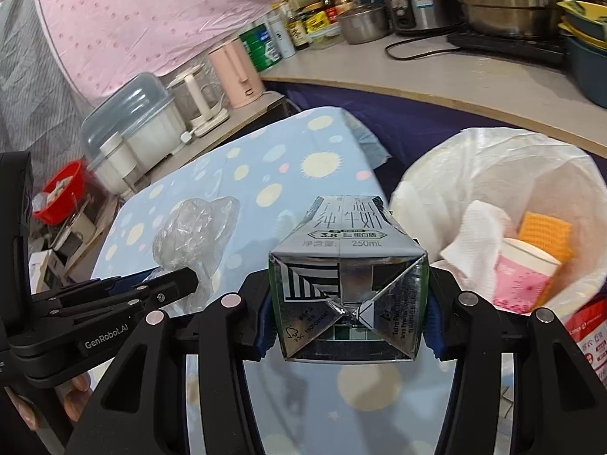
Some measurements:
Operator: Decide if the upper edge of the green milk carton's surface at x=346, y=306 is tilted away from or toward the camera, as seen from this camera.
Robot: Toward
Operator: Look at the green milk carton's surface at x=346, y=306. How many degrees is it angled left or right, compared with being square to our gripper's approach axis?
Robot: 0 degrees
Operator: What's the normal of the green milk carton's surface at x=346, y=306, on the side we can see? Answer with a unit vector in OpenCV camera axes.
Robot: x=-0.16, y=0.21, z=-0.96
